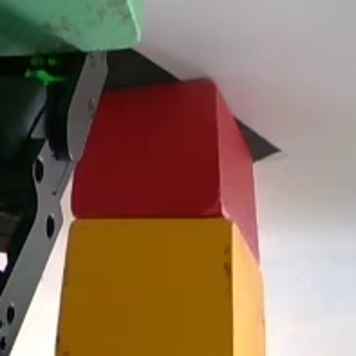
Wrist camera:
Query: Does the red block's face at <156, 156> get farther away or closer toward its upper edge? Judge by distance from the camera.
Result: farther away
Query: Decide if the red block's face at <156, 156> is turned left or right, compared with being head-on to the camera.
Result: left
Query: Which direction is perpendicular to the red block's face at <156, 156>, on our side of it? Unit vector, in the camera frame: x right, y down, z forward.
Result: [-0.29, -0.47, -0.83]
